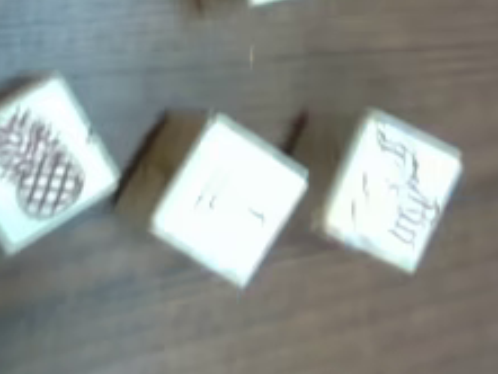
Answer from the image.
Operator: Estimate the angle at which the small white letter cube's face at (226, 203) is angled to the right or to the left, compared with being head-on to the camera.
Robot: 23 degrees to the right
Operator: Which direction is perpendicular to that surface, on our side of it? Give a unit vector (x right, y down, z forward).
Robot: (0.42, 0.16, -0.90)
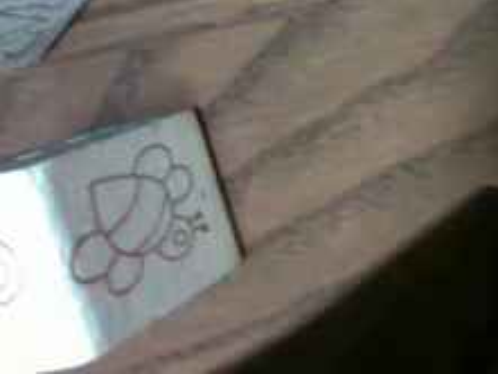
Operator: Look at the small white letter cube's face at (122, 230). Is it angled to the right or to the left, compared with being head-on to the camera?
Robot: To the right
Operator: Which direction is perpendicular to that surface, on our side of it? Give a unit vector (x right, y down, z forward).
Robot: (0.70, -0.18, -0.70)
